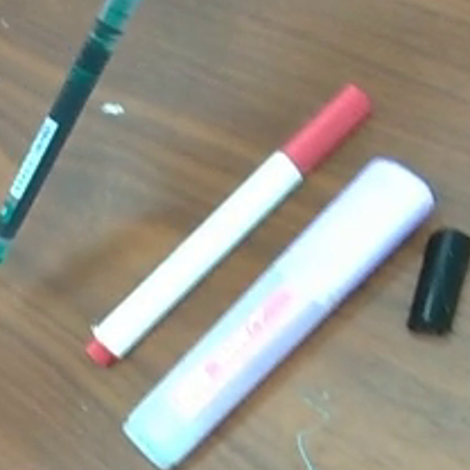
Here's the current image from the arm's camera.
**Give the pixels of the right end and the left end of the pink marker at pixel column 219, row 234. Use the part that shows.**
column 365, row 94 and column 91, row 357

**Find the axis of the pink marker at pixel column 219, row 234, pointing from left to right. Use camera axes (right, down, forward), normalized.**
[0.71, -0.69, 0.10]

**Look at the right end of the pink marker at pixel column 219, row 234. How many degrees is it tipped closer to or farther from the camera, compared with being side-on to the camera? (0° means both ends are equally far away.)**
farther by 5 degrees

